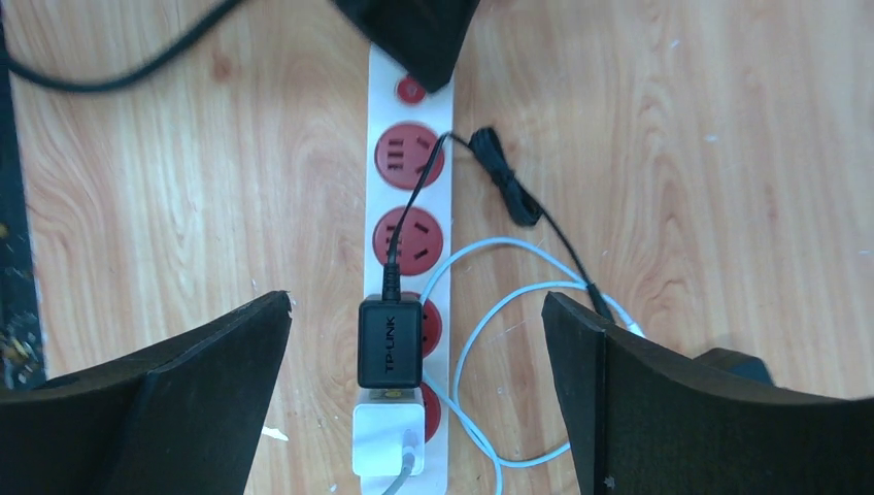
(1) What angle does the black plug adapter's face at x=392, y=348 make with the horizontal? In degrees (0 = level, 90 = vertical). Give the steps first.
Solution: Normal (right, down, forward): [0.05, -0.06, -1.00]
Up: [0.08, -0.03, -1.00]
Result: 3°
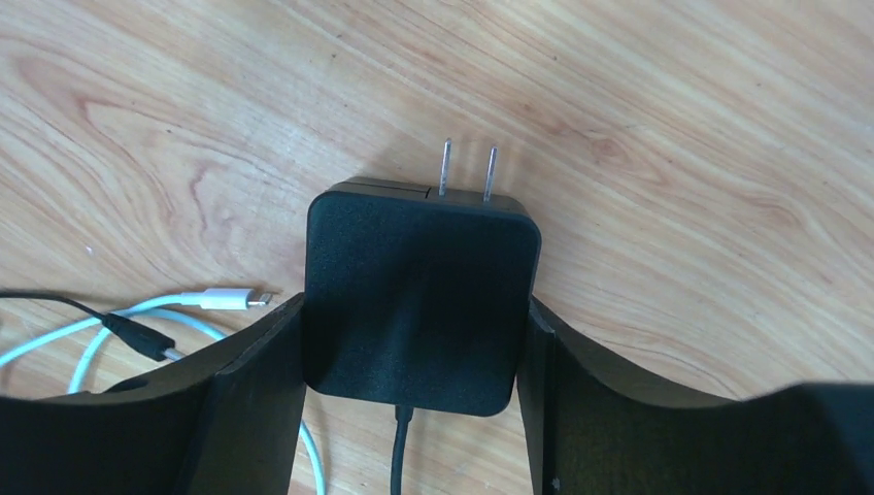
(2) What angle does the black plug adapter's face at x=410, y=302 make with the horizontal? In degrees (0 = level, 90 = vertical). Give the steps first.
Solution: Normal (right, down, forward): [-0.01, 0.25, -0.97]
Up: [0.01, 0.28, -0.96]
Result: 2°
